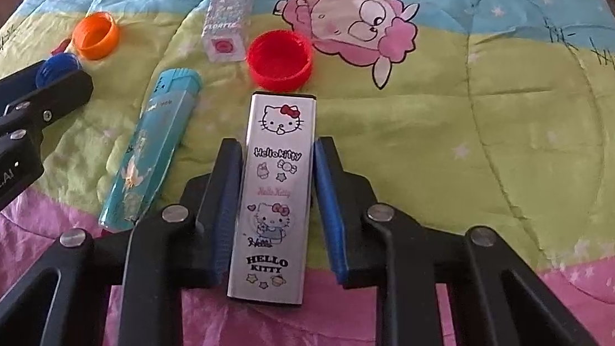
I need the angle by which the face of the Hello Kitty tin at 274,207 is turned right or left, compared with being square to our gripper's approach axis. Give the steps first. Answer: Normal (right, down, forward): [0.11, -0.17, -0.98]
Fingers: [-0.08, -0.56, 0.83]
Result: right by 2°
